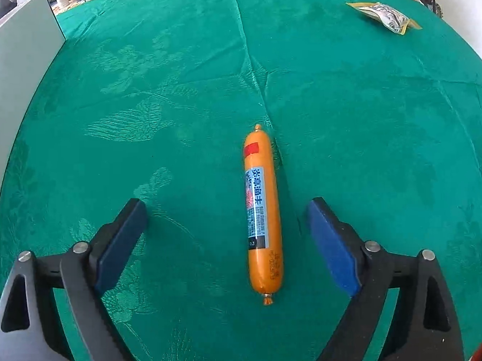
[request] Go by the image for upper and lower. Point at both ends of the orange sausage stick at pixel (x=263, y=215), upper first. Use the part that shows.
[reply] (x=254, y=124) and (x=268, y=304)
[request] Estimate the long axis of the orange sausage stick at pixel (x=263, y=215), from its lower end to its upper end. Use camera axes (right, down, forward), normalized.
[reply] [-0.05, -0.94, 0.34]
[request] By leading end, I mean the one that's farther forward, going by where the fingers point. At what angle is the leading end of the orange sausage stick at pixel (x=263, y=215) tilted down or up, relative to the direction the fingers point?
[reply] 44 degrees up
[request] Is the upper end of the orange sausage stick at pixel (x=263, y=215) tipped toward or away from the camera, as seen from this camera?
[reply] away
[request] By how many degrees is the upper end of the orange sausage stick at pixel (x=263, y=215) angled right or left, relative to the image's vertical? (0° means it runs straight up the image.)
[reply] 4 degrees left
